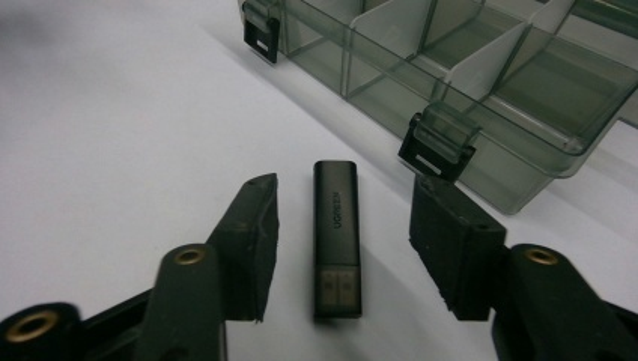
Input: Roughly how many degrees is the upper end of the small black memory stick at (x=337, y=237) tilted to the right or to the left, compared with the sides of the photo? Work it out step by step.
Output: Ends: upper (x=336, y=161); lower (x=338, y=318)
Result: left by 1°
